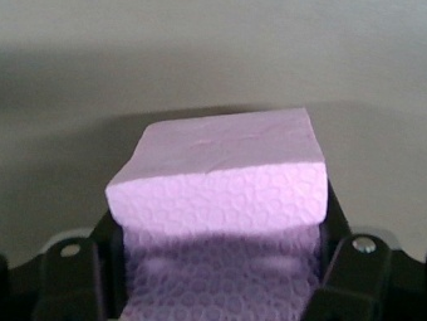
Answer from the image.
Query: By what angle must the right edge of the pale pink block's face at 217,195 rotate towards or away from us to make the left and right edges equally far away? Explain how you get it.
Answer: Normal (right, down, forward): [-0.10, 0.33, -0.94]
Result: Turn it 6 degrees away from us
